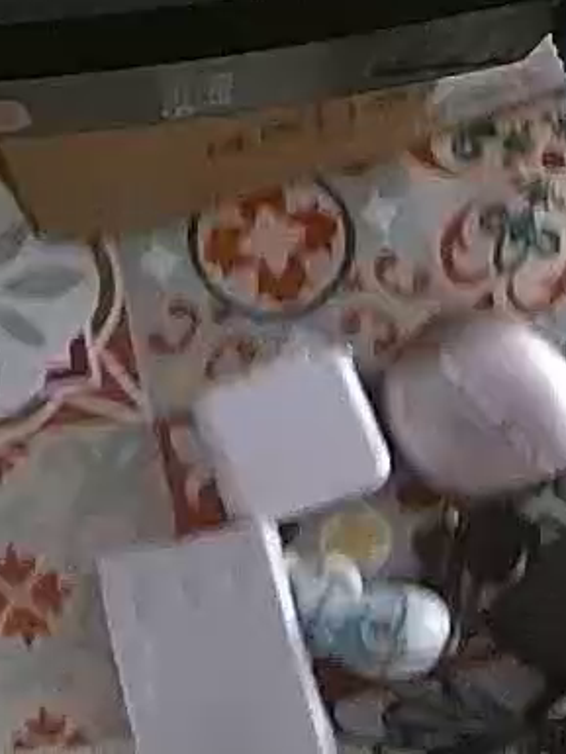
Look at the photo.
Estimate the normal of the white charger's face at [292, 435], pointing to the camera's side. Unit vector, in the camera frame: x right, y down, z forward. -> (0.00, -0.17, -0.99)
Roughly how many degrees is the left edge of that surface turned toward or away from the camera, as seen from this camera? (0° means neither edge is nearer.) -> toward by 1 deg
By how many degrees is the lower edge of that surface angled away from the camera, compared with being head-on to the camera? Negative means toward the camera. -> -7
